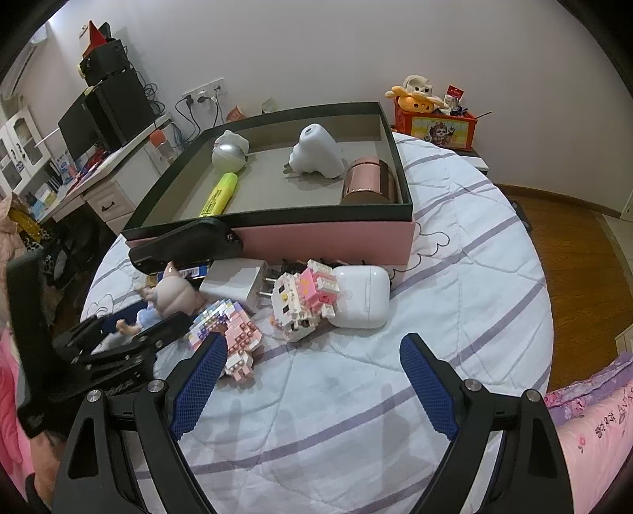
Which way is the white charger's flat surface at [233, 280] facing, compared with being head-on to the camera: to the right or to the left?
left

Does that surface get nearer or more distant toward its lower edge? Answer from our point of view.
nearer

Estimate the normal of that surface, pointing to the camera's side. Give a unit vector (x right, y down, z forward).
x=-0.18, y=-0.60, z=-0.78

